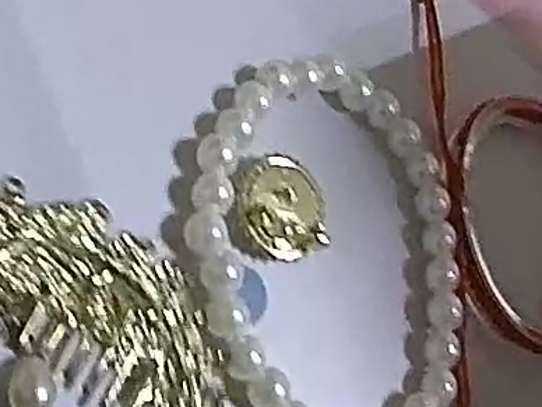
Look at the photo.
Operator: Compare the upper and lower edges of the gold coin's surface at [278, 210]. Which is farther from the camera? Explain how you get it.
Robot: Normal (right, down, forward): (0.53, -0.26, -0.81)
Result: the upper edge
